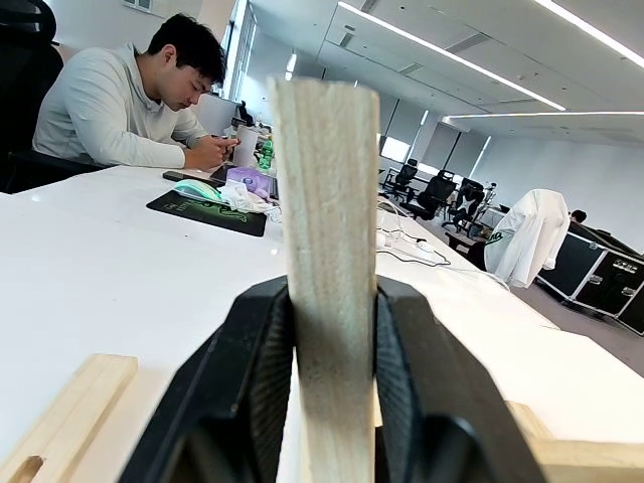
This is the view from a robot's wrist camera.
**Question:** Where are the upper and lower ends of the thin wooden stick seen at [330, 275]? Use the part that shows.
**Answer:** [319, 78] and [343, 482]

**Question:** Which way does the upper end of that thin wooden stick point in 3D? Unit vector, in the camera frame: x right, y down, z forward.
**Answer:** [-0.06, -0.98, -0.19]

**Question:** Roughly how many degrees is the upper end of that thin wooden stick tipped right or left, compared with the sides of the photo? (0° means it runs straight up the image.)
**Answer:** Left by 3 degrees

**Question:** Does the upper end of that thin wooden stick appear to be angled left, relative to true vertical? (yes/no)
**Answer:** Yes

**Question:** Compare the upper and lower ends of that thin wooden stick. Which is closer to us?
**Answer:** Upper

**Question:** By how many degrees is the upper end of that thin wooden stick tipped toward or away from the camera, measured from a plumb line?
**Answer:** Away by 3 degrees

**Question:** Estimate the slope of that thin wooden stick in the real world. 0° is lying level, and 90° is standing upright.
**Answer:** 67 degrees

